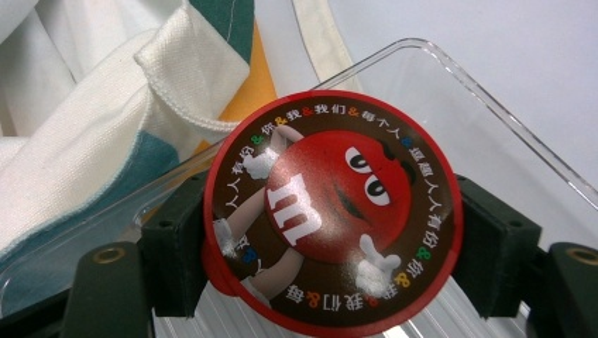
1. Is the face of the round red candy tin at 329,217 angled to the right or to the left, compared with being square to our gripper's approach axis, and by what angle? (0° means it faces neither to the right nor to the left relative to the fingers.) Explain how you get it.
Normal (right, down, forward): [0.02, -0.32, -0.95]
Fingers: [-0.01, -0.30, 0.96]
Result: 0°.
